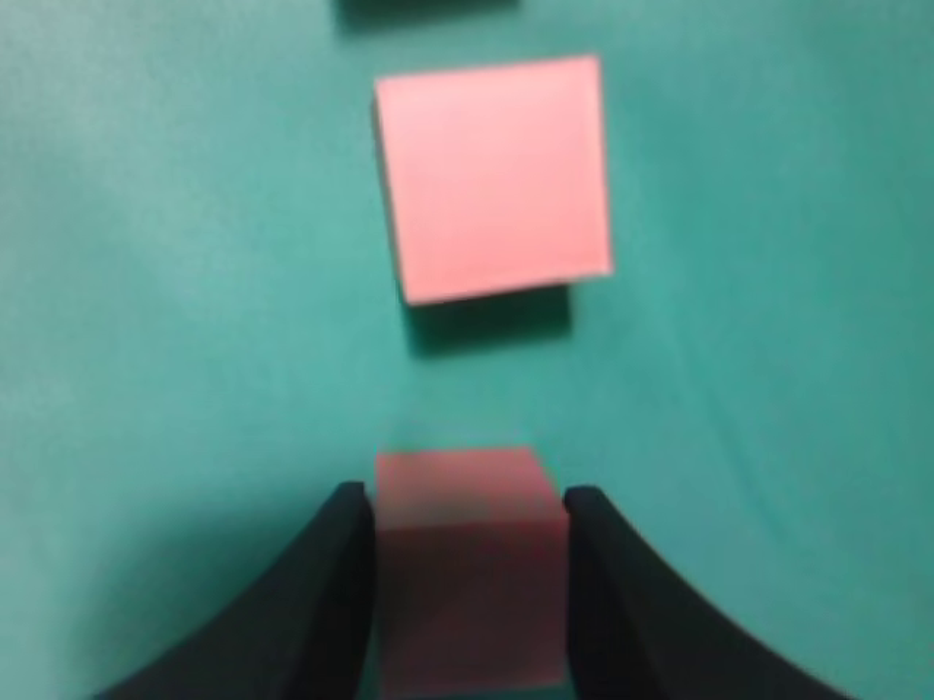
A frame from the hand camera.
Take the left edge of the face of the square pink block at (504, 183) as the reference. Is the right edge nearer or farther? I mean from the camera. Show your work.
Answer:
Normal (right, down, forward): x=0.11, y=0.28, z=-0.95
Result: Farther.
